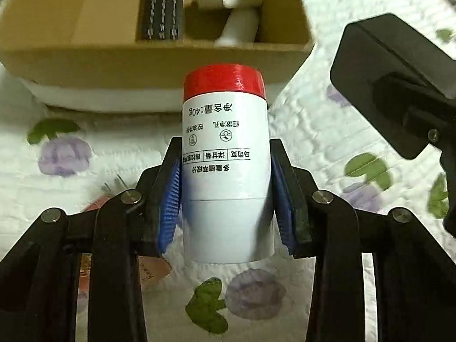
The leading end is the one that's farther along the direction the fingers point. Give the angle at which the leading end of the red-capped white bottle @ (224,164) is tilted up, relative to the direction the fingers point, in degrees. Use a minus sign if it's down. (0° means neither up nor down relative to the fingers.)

50

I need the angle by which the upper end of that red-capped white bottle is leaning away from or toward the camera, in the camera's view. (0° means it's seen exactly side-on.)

away from the camera by 7 degrees

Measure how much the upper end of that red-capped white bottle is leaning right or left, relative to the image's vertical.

left by 1 degree

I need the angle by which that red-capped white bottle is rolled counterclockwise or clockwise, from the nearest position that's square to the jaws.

counterclockwise by 1 degree

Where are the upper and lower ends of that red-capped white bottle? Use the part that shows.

(222,64) and (225,263)

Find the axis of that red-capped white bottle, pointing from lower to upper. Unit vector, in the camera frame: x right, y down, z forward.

x=-0.02, y=-1.00, z=0.09

